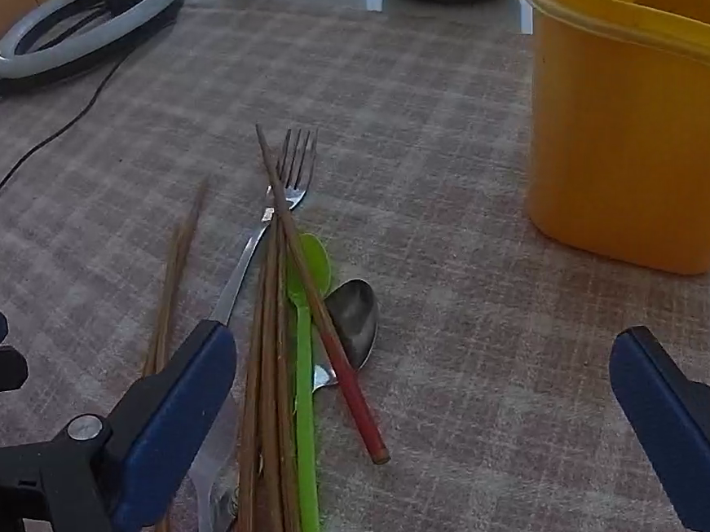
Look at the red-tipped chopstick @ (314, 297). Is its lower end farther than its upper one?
no
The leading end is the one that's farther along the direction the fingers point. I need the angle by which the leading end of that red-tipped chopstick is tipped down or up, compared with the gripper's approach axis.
up by 31°
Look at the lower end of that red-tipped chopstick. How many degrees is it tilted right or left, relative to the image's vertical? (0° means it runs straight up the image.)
right by 21°
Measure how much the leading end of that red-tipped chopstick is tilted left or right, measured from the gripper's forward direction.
left by 28°
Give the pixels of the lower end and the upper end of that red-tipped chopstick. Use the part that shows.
(382, 463) and (256, 126)
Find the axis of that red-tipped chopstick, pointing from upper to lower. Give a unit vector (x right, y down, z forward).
x=0.33, y=0.75, z=-0.57
